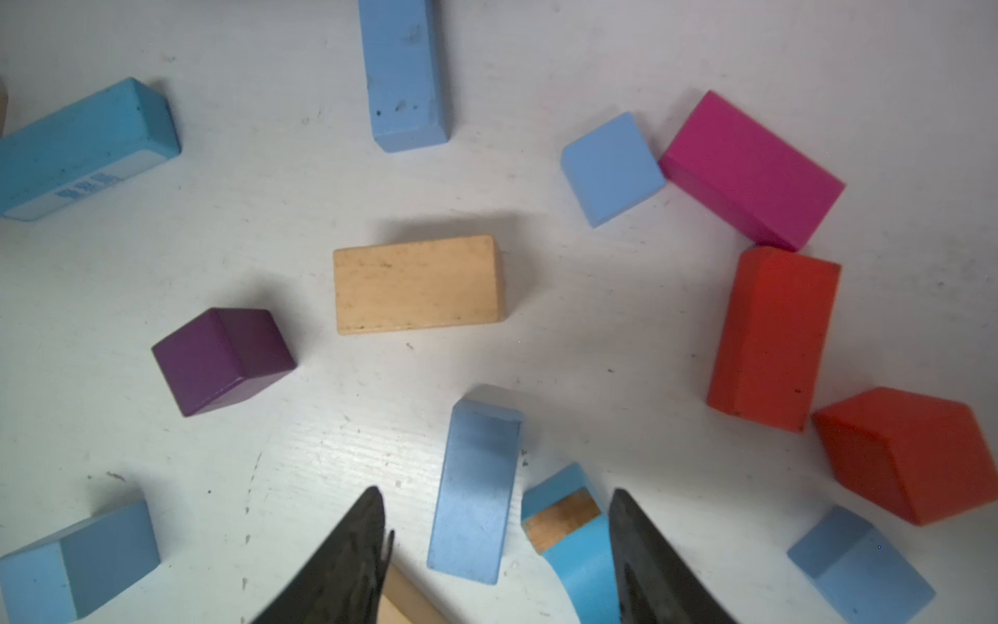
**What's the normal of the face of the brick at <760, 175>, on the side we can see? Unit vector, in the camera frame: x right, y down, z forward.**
[-0.08, -0.02, -1.00]

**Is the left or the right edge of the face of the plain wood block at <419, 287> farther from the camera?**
Left.

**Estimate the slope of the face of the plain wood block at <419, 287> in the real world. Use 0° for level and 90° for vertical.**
0 degrees.

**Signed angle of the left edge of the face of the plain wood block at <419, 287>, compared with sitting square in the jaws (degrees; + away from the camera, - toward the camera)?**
4

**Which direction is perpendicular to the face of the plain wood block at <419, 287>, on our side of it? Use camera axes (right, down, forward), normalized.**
[-0.08, -0.02, -1.00]

